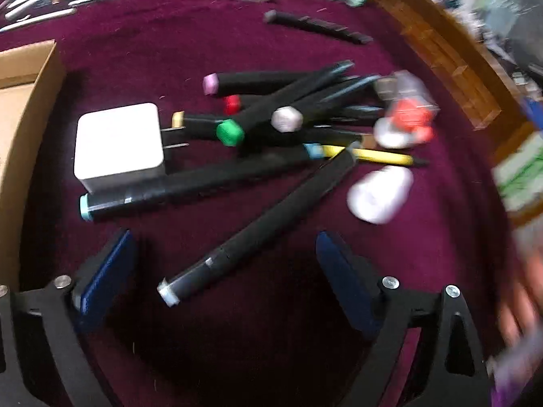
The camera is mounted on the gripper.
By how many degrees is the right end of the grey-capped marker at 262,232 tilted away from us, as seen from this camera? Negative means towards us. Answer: 24
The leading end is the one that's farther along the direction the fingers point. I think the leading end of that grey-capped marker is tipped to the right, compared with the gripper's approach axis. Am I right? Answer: Yes
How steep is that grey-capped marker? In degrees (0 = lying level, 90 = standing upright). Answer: 2°
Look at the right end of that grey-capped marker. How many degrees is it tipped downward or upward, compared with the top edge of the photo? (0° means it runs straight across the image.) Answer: 37° upward
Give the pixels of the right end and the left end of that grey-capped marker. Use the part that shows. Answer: 355,154 and 162,299
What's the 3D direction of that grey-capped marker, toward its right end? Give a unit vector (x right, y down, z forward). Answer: (0.73, -0.54, 0.42)
